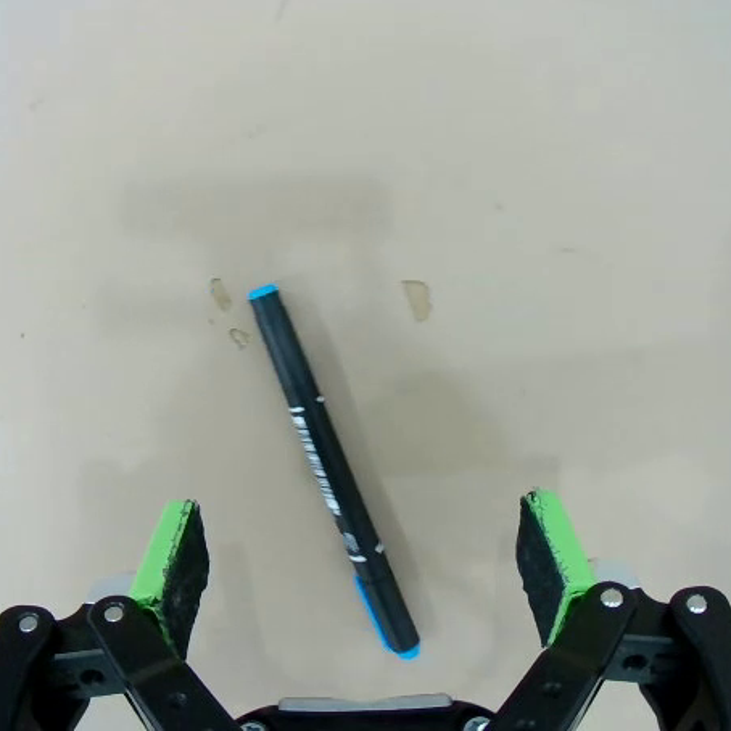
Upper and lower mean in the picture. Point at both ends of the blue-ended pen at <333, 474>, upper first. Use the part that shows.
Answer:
<261, 287> and <408, 659>
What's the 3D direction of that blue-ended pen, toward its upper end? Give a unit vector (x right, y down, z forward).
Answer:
x=-0.34, y=-0.93, z=-0.17
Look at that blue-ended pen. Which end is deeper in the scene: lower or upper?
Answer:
lower
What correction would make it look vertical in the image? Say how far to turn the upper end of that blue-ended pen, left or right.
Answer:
turn it 22 degrees right
